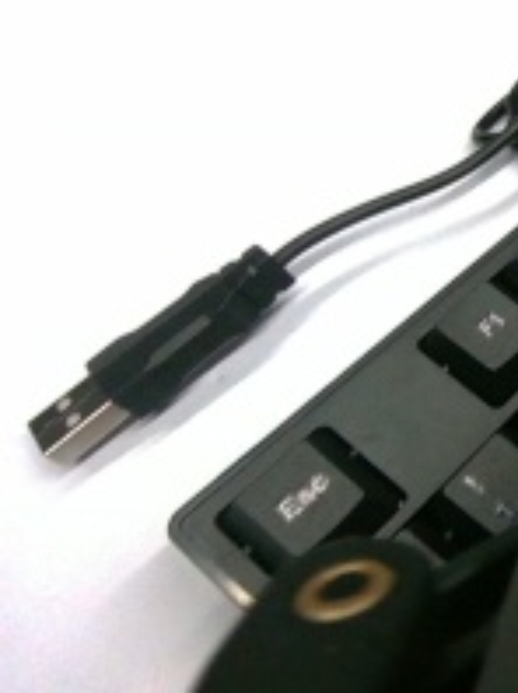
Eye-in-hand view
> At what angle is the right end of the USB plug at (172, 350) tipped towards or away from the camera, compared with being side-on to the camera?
4 deg towards the camera
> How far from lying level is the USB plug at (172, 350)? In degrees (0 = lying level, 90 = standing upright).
7 deg
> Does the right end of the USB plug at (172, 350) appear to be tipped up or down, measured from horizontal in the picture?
up
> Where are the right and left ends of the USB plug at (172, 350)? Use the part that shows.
(279, 264) and (42, 452)
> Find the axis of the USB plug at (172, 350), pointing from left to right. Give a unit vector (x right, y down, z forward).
[0.71, -0.70, -0.01]
